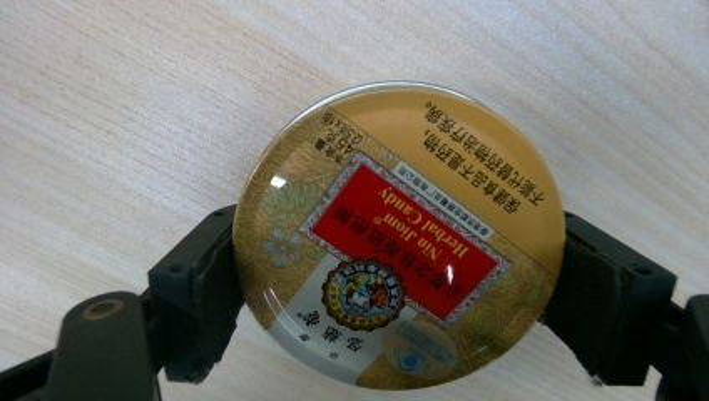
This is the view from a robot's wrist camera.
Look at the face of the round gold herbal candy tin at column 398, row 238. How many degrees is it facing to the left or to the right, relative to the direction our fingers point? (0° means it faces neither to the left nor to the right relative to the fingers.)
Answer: 2 degrees left
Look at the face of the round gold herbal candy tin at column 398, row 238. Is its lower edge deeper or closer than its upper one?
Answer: deeper
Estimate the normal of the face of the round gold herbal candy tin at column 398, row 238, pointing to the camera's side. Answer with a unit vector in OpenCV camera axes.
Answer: [-0.03, 0.28, -0.96]
